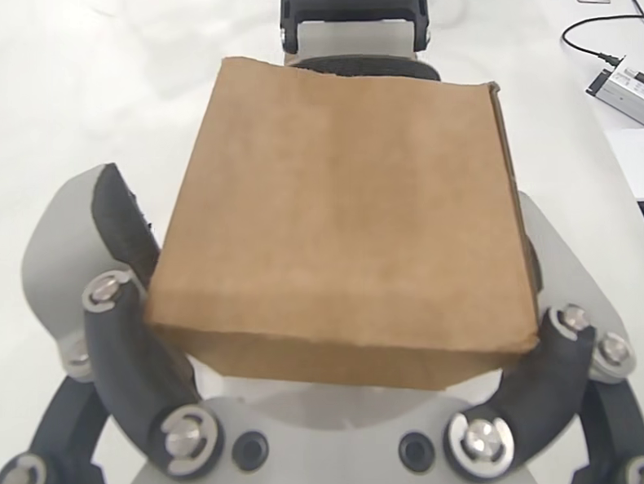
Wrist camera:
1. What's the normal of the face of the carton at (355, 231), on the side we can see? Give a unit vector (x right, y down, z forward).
(-0.01, -0.38, -0.93)
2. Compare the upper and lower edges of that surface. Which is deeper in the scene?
Upper.
